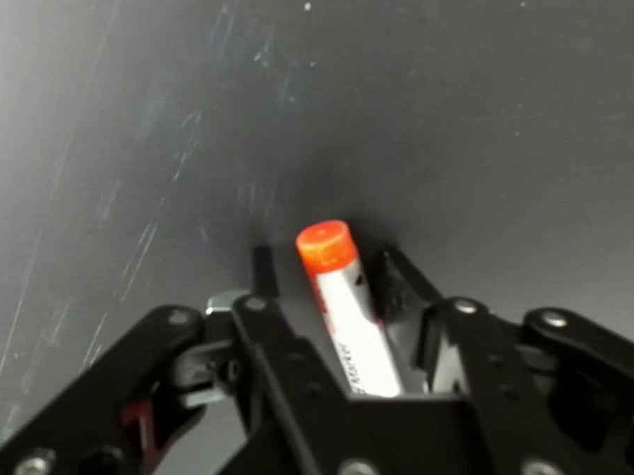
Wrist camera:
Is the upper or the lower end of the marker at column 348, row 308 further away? The lower end.
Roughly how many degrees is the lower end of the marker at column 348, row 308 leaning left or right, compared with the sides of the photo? Right by 20 deg.
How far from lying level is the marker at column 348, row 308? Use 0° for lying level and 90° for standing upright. 5 deg.
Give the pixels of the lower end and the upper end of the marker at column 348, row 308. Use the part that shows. column 382, row 401 and column 317, row 223
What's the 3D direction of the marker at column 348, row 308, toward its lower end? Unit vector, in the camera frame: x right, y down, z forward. x=0.32, y=0.88, z=0.34
